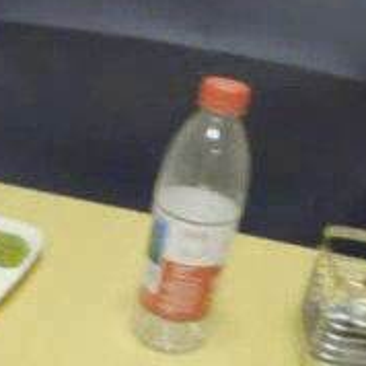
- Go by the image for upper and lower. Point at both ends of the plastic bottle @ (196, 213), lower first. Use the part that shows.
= (167, 349) and (226, 78)
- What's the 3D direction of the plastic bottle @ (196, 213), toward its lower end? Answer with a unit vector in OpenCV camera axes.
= [-0.17, 0.95, 0.27]
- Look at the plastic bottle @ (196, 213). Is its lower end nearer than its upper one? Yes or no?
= No
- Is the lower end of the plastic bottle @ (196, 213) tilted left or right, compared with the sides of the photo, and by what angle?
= 12 deg left
